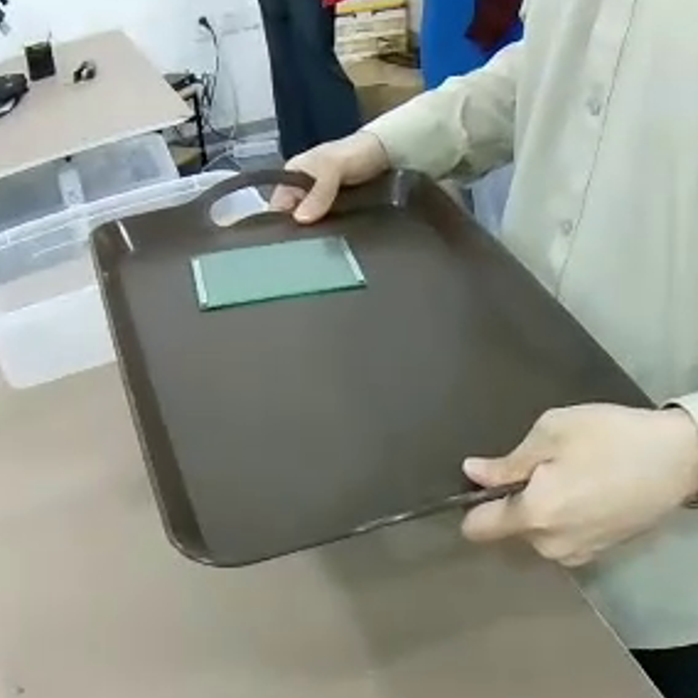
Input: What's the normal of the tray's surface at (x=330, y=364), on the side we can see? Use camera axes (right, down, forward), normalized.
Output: [0.04, -0.81, -0.58]
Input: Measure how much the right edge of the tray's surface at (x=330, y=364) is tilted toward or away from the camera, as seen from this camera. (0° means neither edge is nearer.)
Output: 2 degrees away
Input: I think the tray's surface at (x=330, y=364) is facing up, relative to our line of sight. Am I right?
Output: Yes
